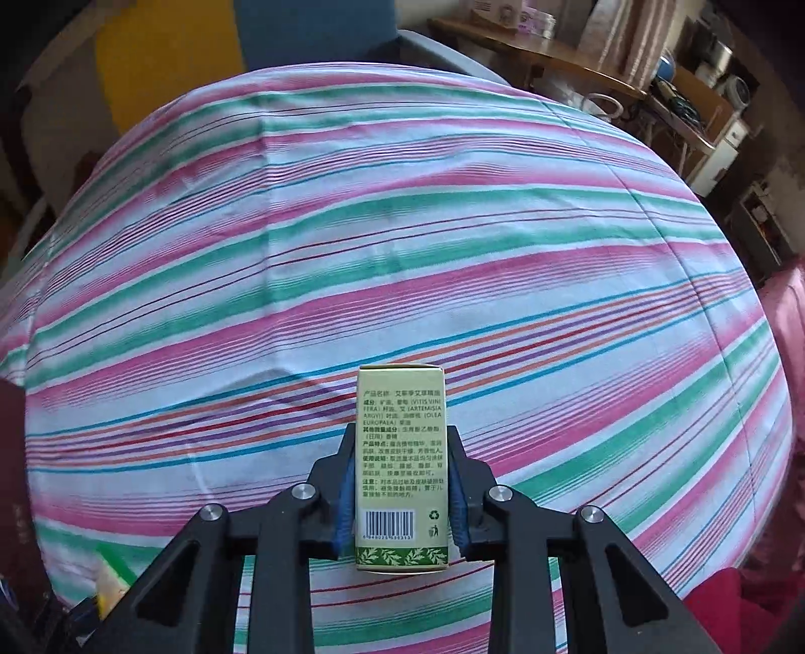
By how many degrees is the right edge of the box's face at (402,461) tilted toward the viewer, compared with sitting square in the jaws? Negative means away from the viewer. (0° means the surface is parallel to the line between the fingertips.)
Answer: 0
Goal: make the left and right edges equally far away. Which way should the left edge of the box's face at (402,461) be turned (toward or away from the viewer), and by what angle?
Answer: turn it away from the viewer by 1 degree
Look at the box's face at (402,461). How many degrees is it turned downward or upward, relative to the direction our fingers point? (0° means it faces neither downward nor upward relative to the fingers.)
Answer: up by 36 degrees
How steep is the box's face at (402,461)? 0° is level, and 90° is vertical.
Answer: 1 degree
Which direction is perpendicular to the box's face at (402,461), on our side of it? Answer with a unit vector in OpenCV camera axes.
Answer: x=0.01, y=-0.44, z=-0.90
